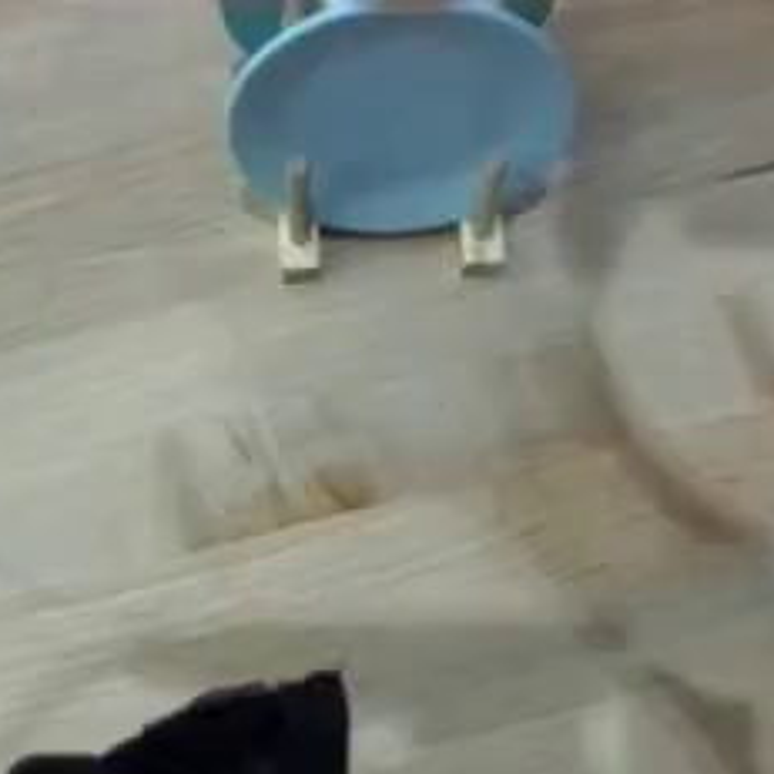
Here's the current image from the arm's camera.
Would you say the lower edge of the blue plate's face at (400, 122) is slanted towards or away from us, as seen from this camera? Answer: away
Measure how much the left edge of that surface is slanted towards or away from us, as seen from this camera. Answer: towards by 5°
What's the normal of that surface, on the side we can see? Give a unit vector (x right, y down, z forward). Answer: (0.04, 0.90, -0.44)
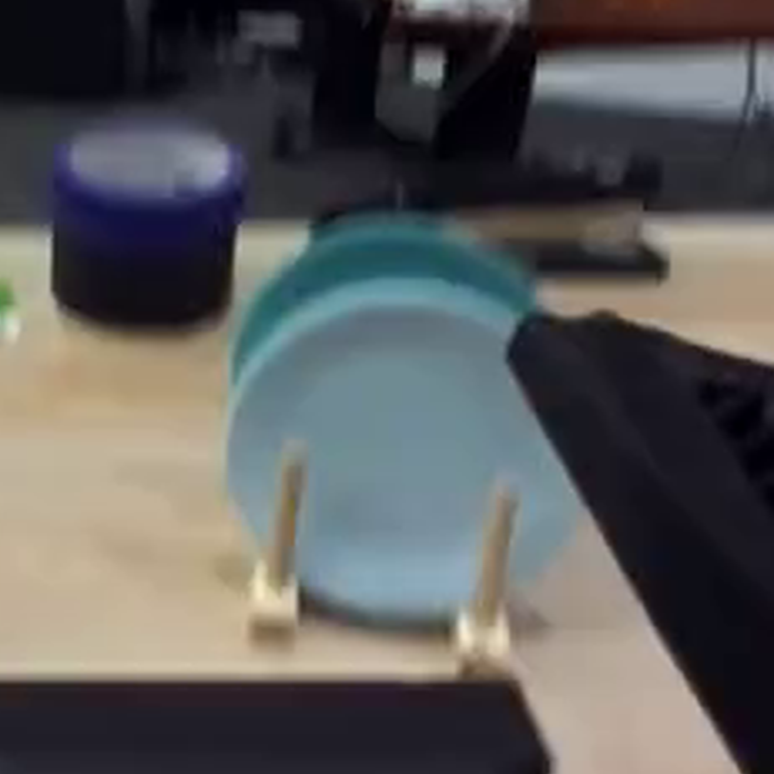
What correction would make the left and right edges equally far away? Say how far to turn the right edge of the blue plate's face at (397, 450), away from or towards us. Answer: turn it towards us by 8°
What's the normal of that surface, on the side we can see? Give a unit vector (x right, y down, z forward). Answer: (0.12, 0.37, -0.92)
